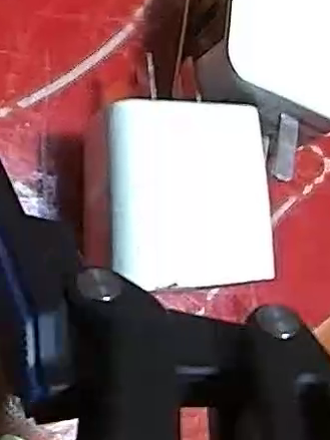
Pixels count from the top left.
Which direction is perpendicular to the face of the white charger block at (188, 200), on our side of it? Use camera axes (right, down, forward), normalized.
(0.52, -0.15, -0.84)
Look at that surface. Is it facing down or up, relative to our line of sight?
up
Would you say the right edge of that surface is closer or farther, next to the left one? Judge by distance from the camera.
farther
